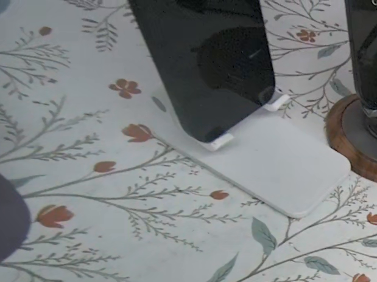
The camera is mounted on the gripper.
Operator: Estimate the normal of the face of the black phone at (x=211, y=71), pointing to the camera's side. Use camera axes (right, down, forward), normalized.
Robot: (0.67, 0.33, -0.67)
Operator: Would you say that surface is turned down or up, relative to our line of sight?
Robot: Down.
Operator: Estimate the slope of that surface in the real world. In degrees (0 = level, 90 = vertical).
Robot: 86°.
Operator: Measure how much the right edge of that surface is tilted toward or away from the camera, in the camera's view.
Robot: 46° away.
